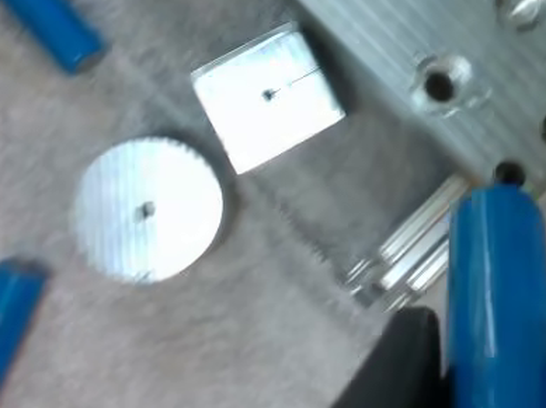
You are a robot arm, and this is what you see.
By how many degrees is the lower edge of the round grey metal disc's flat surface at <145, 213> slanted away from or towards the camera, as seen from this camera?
5° away

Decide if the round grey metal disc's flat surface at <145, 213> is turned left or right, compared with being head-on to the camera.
left

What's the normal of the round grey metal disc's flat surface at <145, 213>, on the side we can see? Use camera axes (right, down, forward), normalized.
(-0.17, 0.08, -0.98)

